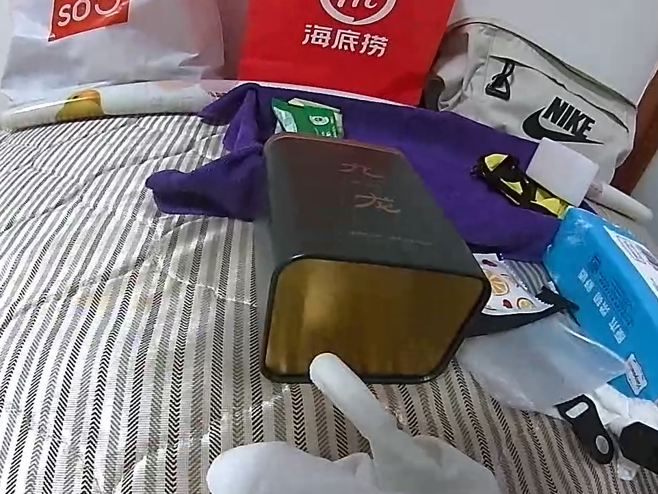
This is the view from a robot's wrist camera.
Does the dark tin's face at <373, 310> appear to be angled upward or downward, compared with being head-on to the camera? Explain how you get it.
Normal (right, down, forward): (0.12, 0.57, -0.82)
Result: downward
